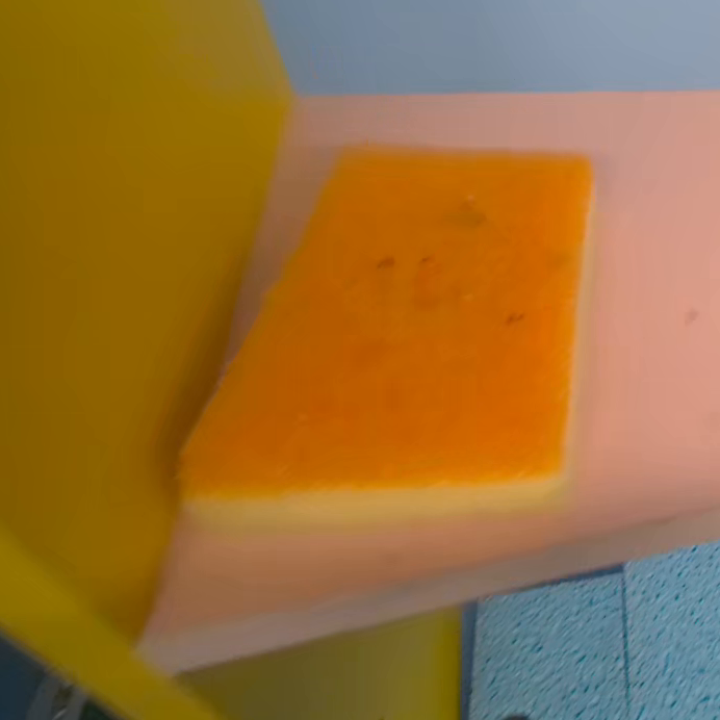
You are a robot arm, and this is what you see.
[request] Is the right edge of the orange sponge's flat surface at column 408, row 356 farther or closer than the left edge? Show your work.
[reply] Normal (right, down, forward): x=-0.24, y=-0.68, z=-0.69
Result: Closer
